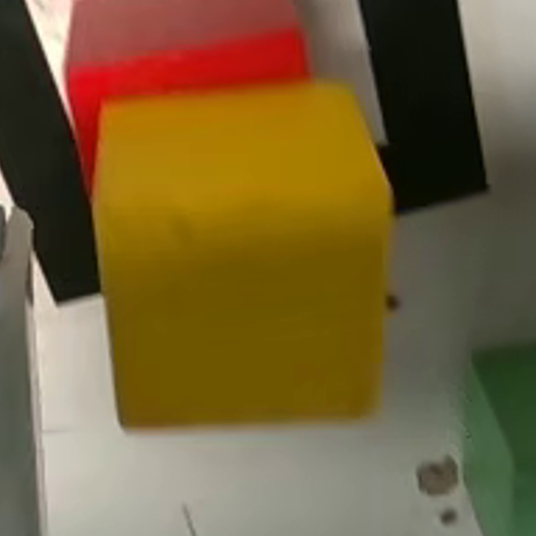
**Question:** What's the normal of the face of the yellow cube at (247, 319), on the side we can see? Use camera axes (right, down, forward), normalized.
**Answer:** (0.10, 0.50, -0.86)

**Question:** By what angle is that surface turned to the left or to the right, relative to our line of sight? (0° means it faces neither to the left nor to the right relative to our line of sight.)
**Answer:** 6 deg right

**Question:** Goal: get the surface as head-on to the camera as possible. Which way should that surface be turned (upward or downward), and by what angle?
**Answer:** turn it 33 deg up

